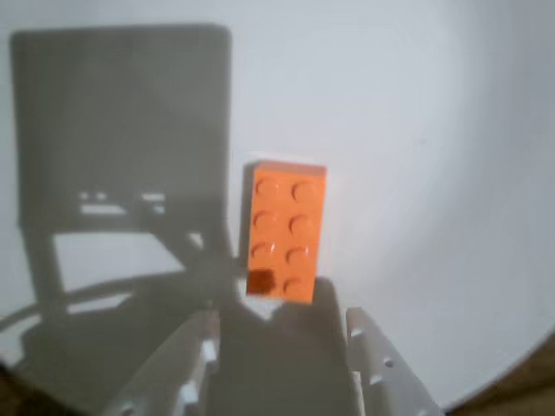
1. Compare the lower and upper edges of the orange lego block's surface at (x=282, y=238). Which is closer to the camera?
The upper edge.
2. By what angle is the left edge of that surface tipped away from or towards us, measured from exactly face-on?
6° away from us.
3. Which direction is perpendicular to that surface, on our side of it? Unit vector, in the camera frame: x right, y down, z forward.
x=-0.12, y=0.18, z=-0.98
